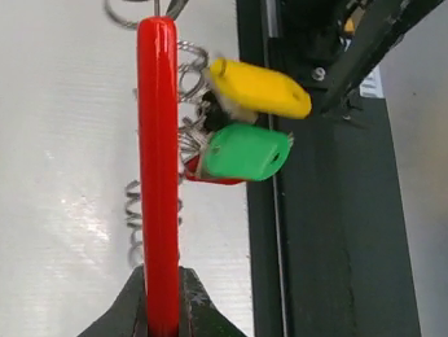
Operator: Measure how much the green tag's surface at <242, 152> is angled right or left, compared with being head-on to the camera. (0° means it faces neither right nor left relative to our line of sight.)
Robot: right by 36 degrees
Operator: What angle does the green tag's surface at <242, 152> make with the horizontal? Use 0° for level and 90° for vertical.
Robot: 41 degrees
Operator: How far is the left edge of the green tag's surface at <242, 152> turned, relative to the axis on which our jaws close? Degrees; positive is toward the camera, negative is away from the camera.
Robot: 28
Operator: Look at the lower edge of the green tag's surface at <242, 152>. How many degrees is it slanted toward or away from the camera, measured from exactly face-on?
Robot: away from the camera by 16 degrees
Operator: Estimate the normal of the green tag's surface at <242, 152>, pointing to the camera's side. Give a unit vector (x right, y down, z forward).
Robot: (0.55, 0.26, -0.80)
